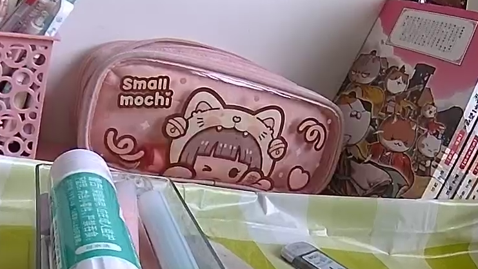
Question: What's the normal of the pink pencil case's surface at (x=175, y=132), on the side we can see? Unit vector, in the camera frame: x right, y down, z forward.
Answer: (0.37, 0.29, -0.89)

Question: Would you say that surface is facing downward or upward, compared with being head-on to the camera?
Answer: Downward

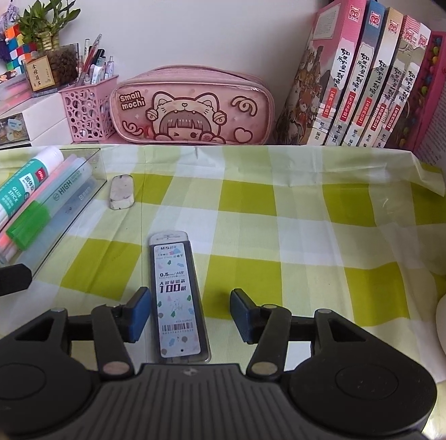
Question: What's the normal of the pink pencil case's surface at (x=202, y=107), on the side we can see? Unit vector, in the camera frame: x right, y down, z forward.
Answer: (-0.02, 0.61, -0.79)

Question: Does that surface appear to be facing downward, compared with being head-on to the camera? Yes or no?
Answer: Yes

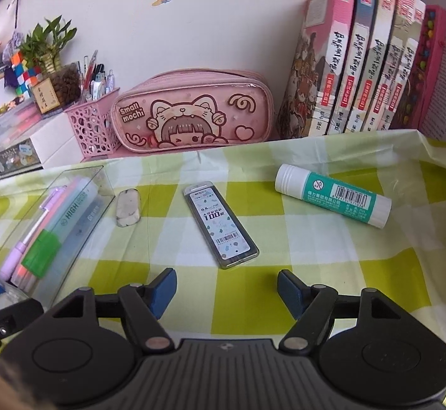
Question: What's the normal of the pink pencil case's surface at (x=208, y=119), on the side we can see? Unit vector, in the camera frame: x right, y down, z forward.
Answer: (-0.02, 0.59, -0.81)

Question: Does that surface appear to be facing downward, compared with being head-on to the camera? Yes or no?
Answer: Yes

